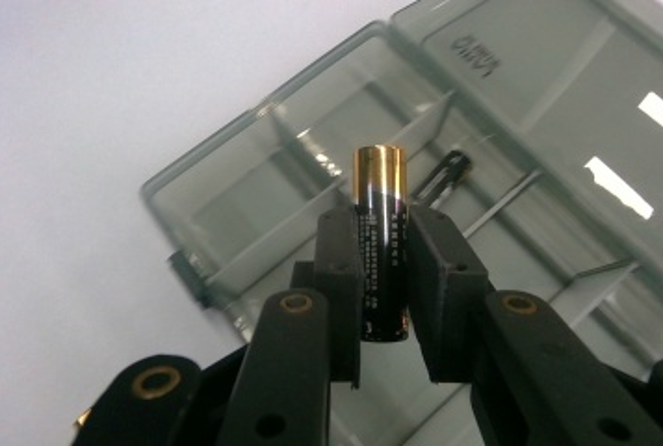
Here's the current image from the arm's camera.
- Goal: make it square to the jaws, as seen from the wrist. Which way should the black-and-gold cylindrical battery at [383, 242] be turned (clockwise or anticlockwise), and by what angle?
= turn it clockwise by 2 degrees
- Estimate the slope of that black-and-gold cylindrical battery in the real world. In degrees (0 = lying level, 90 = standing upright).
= 7 degrees
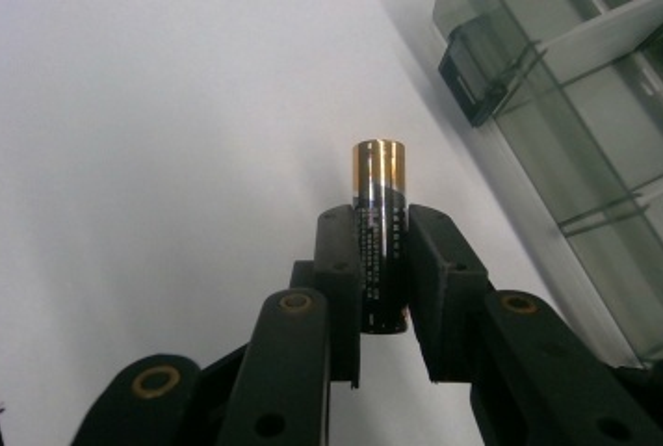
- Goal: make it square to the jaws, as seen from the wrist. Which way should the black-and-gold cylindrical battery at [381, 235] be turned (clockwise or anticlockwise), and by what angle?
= turn it clockwise by 4 degrees
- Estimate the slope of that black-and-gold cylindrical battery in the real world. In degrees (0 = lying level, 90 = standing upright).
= 10 degrees
